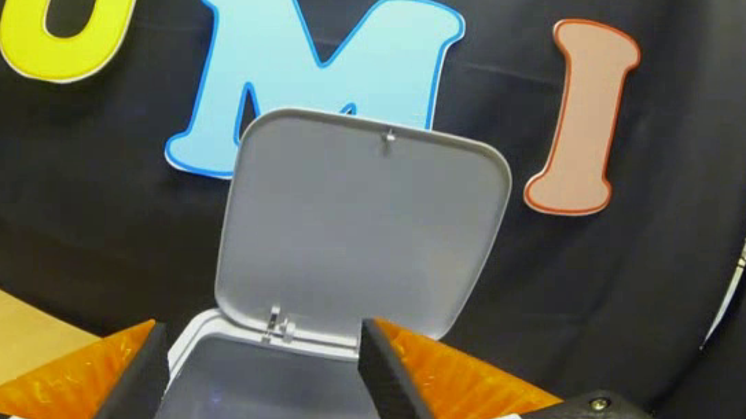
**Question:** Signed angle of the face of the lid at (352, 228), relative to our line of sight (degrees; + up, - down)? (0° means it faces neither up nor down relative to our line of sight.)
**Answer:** -22

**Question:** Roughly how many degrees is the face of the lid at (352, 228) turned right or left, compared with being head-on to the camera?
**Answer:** Right by 3°

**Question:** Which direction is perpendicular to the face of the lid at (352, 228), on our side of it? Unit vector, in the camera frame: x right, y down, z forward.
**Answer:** [0.10, 0.34, -0.94]

